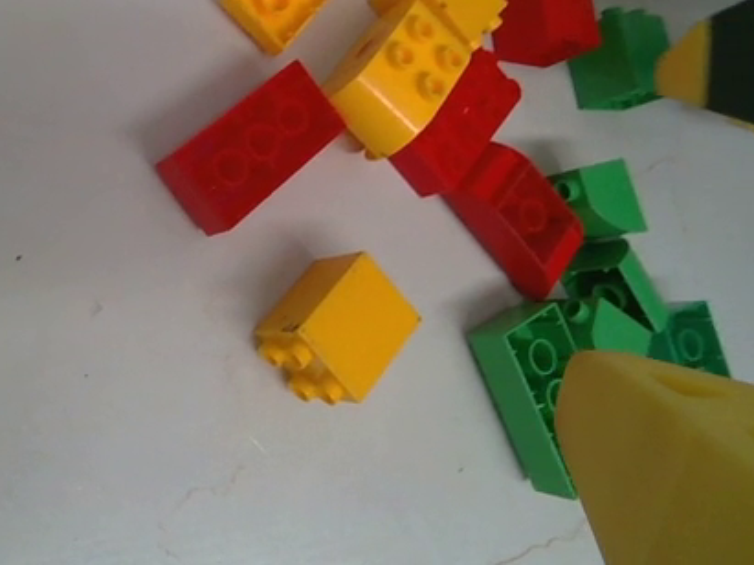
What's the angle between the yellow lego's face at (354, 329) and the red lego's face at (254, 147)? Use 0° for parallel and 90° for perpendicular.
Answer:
2 degrees
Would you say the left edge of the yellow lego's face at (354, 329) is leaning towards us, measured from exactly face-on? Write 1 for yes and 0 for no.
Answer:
1
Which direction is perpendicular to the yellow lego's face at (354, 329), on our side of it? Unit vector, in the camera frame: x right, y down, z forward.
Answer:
[0.57, -0.08, -0.82]
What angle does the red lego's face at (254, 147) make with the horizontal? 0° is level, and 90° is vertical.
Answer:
2 degrees
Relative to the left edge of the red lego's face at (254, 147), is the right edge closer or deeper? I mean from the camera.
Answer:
Deeper
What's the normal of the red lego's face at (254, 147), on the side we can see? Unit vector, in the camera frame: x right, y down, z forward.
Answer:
[0.58, -0.05, -0.81]
